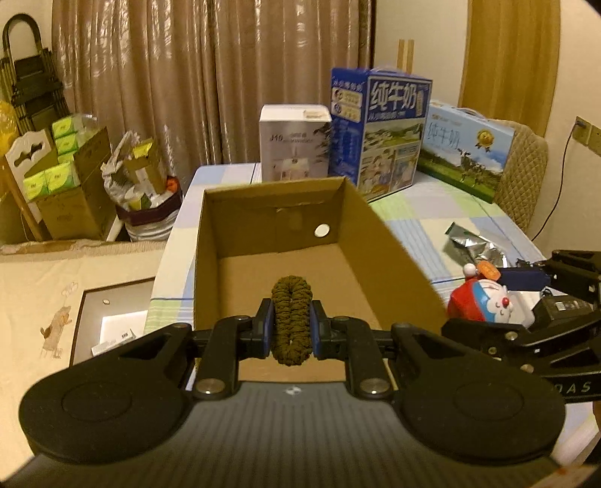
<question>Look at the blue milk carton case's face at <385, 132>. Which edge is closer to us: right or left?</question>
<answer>Left.</answer>
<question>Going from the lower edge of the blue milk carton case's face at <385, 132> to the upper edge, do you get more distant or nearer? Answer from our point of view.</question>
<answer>Nearer.</answer>
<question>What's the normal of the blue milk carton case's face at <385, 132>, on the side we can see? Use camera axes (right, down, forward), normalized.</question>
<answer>x=0.56, y=0.54, z=-0.63</answer>
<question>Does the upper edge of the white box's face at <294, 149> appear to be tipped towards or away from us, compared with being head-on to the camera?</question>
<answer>Towards.</answer>
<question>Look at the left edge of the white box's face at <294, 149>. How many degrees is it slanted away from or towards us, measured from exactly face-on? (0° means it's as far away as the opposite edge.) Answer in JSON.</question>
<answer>{"direction": "towards", "degrees": 2}</answer>
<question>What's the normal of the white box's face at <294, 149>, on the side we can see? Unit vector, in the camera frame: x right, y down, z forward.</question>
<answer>x=0.06, y=0.64, z=-0.76</answer>
